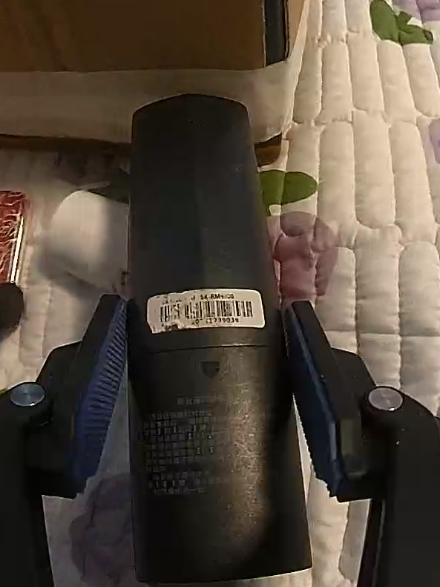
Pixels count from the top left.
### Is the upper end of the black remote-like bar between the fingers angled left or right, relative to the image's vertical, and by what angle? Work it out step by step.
Ends: upper (191,94); lower (220,581)
Result: 3 degrees left

